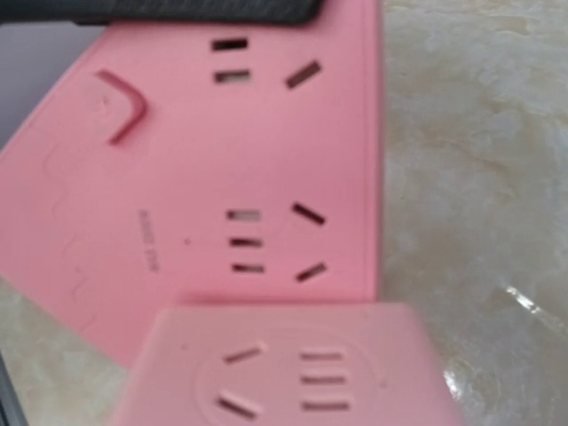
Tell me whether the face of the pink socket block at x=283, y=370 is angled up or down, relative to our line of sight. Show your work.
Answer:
Normal (right, down, forward): (-0.01, -0.91, -0.41)
Result: Up.
